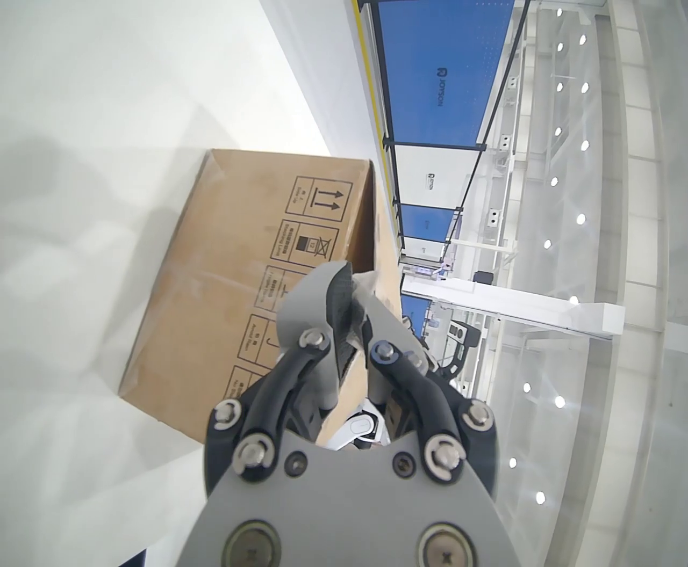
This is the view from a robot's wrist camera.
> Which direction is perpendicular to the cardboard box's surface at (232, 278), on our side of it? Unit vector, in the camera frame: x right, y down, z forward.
[-0.25, -0.22, -0.94]
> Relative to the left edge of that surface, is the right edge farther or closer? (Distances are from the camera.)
Closer
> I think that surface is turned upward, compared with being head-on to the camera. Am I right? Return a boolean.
True
